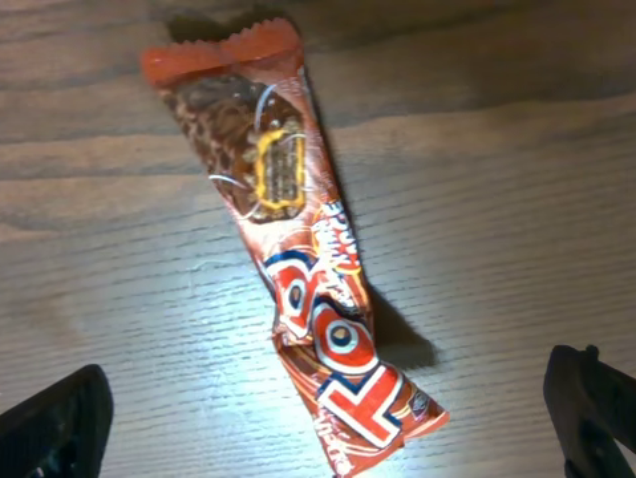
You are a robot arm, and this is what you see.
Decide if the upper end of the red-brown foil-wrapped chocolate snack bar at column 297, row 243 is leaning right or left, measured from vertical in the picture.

left

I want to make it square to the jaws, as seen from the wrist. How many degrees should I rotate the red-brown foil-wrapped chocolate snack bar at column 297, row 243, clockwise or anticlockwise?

turn it clockwise by 19 degrees

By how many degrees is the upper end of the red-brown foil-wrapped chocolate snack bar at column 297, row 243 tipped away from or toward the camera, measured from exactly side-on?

toward by 16 degrees

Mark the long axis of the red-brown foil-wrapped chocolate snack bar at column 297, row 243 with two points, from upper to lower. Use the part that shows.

column 218, row 22 and column 376, row 464

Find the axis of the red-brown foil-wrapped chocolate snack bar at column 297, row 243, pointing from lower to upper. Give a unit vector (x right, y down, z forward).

x=-0.32, y=-0.92, z=-0.21

